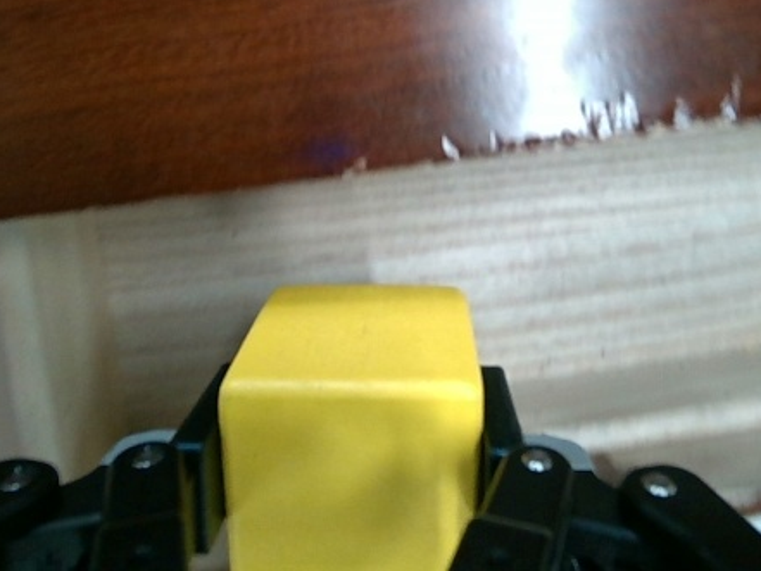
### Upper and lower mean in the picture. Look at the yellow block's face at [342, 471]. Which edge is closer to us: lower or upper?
upper

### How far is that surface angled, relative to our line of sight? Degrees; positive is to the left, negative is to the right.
6

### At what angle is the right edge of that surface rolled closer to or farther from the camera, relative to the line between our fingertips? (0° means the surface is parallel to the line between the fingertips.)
closer by 1 degree

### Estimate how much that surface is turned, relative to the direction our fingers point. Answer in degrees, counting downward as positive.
3

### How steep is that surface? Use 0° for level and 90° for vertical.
8 degrees

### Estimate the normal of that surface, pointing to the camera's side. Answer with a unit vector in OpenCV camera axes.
[-0.05, 0.35, -0.93]

